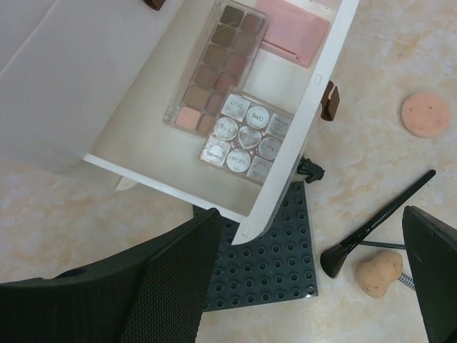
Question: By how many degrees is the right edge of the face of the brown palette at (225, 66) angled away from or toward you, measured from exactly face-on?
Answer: 12° toward

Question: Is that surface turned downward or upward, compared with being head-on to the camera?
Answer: Up

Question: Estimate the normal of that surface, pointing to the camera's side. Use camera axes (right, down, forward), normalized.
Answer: (-0.20, -0.08, -0.98)

